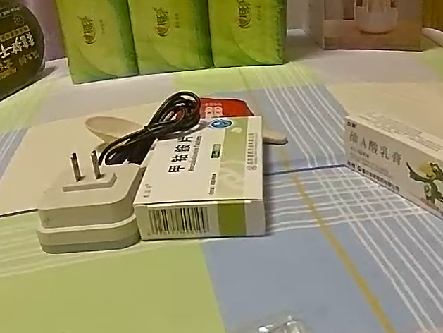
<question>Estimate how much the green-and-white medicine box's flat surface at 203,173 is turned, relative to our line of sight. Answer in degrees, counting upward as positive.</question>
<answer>62</answer>
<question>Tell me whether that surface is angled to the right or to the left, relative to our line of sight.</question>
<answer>left</answer>
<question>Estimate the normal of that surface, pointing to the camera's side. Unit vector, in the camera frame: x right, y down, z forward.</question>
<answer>[-0.07, -0.88, -0.46]</answer>
